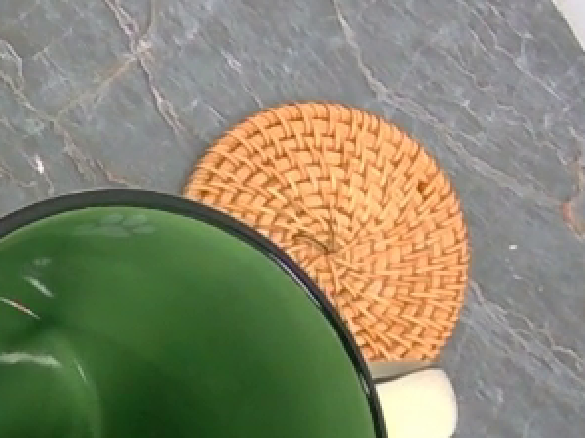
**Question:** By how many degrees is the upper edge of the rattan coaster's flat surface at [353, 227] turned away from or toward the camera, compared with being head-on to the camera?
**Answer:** Away by 11 degrees

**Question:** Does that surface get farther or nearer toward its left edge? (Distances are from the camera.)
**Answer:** Nearer

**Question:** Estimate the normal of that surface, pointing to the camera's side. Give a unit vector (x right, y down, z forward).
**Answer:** (0.50, -0.17, -0.85)

